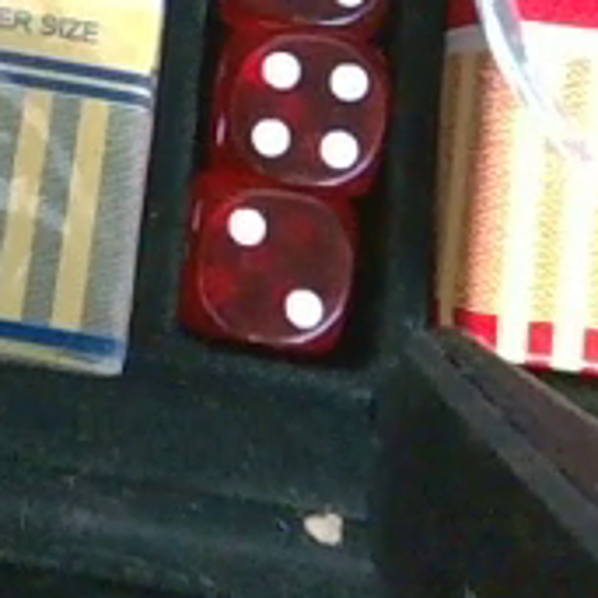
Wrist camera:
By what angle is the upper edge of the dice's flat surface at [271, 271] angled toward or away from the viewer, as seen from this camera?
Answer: 6° toward the viewer.
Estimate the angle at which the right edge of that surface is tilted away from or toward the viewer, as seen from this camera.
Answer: 7° away from the viewer.
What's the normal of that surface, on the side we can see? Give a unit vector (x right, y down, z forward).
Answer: x=0.15, y=0.12, z=-0.98
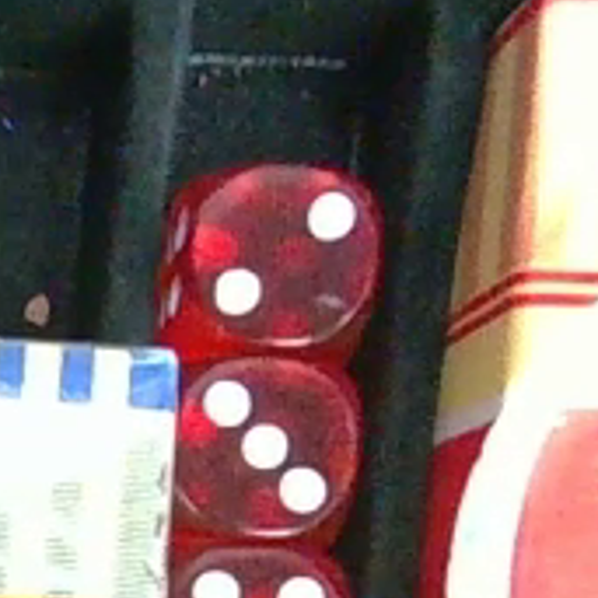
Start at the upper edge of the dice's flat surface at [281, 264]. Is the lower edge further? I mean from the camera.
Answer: No.
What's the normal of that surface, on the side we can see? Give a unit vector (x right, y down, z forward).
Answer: x=0.21, y=-0.21, z=-0.95
